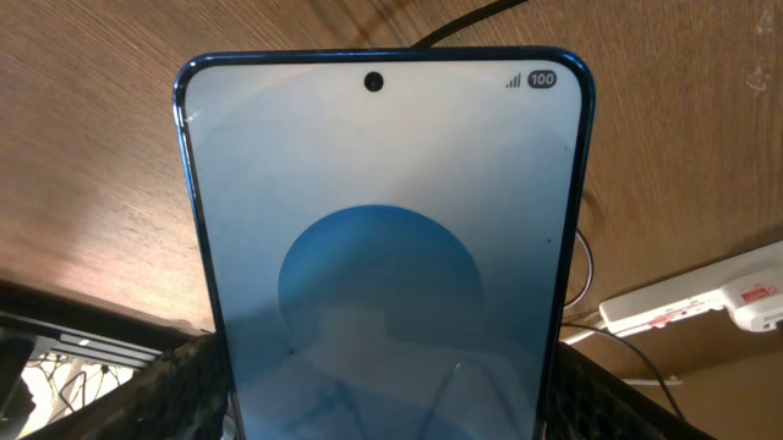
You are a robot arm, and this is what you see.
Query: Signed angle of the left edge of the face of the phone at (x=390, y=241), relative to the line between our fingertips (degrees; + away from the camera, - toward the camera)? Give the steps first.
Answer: Normal (right, down, forward): x=-0.06, y=0.35, z=-0.93
Line between the fingertips: x=1.00, y=0.01, z=0.00
Result: 4
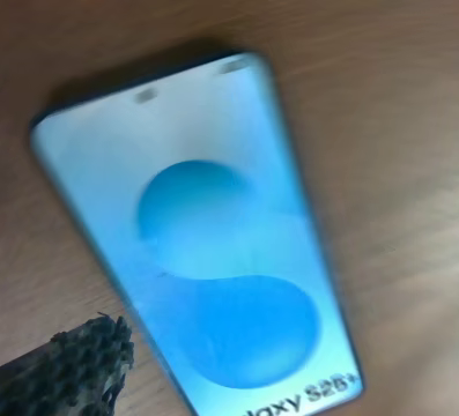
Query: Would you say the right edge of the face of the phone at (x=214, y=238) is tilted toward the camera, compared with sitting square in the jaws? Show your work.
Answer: Normal (right, down, forward): x=0.03, y=0.34, z=-0.94
Line between the fingertips: x=0.98, y=0.01, z=-0.20
Result: nope
